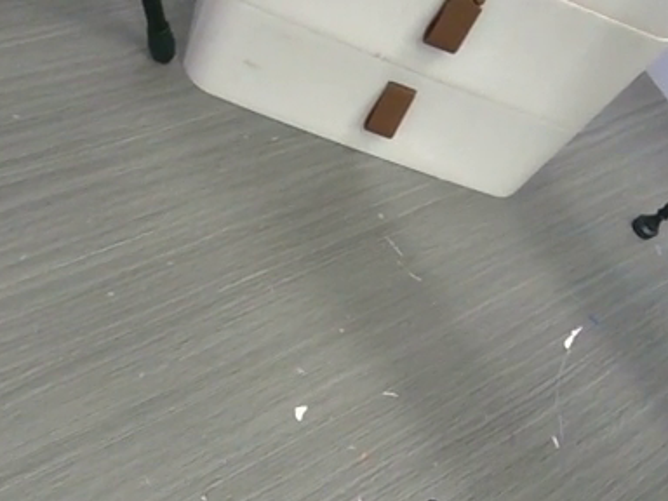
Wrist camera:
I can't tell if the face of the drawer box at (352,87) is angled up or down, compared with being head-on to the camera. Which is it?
down
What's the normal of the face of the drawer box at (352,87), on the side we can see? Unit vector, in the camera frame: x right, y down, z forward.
[-0.07, 0.79, -0.60]
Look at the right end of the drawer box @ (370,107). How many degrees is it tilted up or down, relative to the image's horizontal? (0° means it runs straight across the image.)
20° down
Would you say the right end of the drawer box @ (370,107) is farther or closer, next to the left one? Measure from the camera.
farther
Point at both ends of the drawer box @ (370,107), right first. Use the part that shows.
(555,177) and (188,40)
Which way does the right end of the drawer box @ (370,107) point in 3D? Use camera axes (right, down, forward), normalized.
[0.90, 0.30, 0.30]
